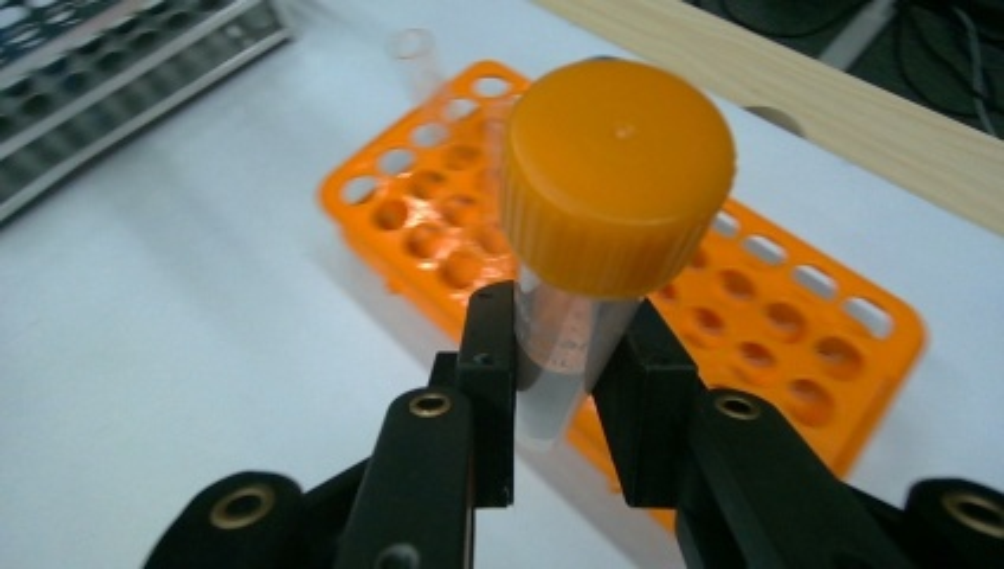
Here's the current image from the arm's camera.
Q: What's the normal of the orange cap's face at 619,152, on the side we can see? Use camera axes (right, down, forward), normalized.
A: [-0.02, -0.43, -0.90]
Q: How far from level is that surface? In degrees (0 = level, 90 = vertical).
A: 3 degrees
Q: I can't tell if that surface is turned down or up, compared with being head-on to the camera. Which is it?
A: Up
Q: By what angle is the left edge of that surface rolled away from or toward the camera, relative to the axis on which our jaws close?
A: 2 degrees away
